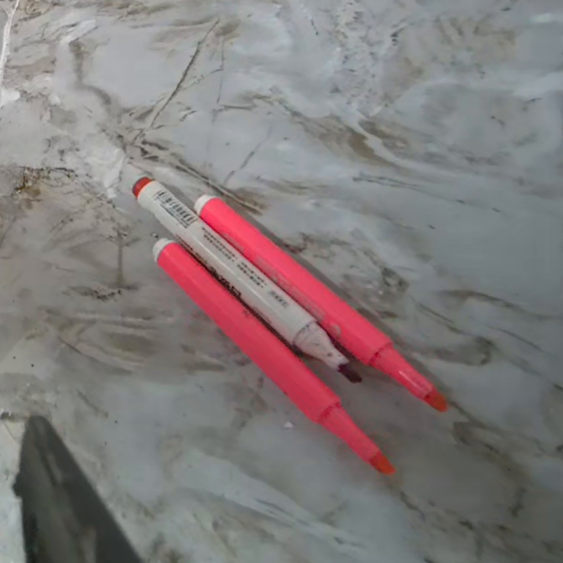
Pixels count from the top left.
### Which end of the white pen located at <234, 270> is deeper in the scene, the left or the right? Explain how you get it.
Ends: left <136, 181>; right <356, 381>
Axis, right to left (right, down, forward): [-0.71, -0.66, 0.25]
Result: the left end

